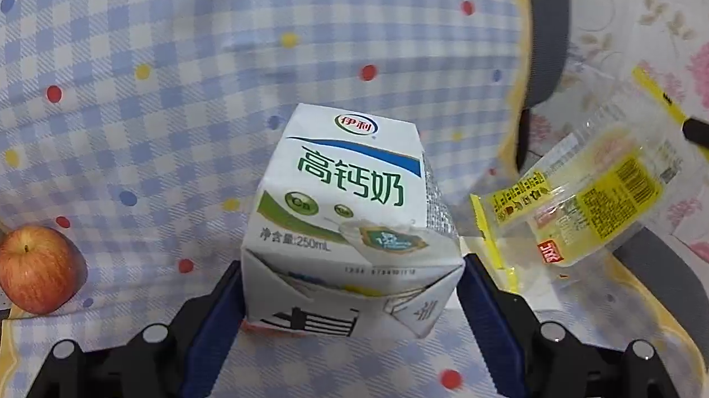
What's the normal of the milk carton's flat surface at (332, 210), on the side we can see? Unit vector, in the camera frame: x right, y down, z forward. x=0.24, y=-0.77, z=-0.59
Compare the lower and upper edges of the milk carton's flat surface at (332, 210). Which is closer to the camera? The lower edge.
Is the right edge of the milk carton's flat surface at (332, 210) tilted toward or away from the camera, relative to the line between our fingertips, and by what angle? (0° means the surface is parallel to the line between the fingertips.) Away from the camera by 13 deg.
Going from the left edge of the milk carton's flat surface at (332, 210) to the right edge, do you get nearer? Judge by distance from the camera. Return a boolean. False
